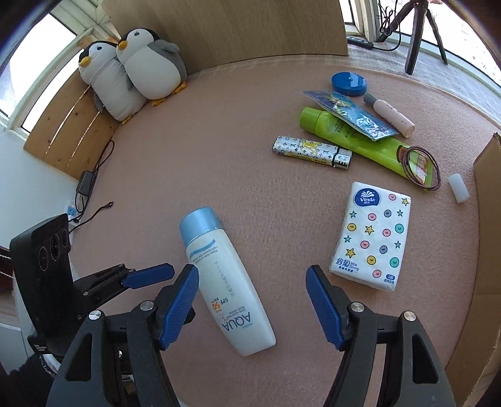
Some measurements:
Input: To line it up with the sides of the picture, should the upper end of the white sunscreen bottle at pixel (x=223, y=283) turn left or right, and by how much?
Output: Turn it 26° right.
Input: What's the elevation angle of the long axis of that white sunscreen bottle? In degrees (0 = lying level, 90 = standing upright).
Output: 3°.
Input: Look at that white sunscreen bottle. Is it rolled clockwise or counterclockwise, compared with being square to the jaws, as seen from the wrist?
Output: Counterclockwise.
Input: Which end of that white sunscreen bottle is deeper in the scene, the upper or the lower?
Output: Upper.
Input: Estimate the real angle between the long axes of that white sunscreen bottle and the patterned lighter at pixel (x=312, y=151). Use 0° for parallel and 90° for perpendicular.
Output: 36°.
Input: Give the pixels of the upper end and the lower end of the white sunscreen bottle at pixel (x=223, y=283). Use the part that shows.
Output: (x=192, y=210) and (x=260, y=352)
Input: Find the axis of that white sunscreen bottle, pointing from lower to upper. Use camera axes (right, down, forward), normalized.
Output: x=-0.45, y=-0.77, z=0.45
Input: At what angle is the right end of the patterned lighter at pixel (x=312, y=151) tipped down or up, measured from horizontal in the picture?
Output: 13° down.
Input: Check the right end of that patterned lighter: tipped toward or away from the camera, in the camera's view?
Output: Toward.
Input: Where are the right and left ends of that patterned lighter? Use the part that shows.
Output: (x=350, y=161) and (x=273, y=143)
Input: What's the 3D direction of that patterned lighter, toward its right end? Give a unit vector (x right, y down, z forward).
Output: x=0.84, y=0.29, z=-0.46
